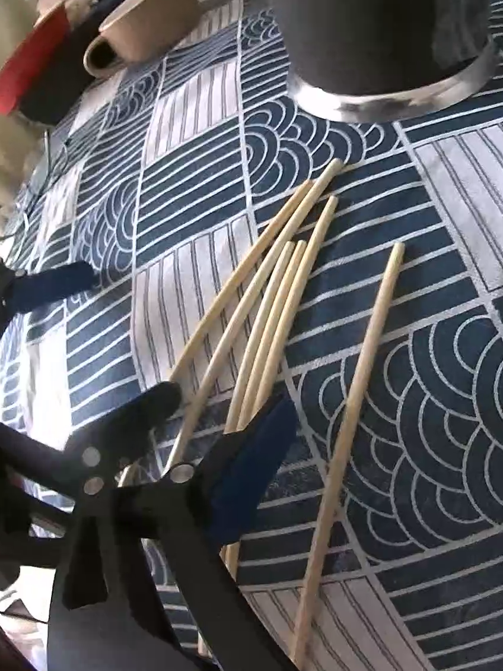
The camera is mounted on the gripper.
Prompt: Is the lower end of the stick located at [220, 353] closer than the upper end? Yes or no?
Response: No

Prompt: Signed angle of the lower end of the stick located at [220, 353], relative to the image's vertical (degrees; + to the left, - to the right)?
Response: 26

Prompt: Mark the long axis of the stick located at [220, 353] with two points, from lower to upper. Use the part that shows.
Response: [171, 473] and [285, 238]

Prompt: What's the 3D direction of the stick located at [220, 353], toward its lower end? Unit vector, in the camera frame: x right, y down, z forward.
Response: (-0.49, 0.87, 0.09)

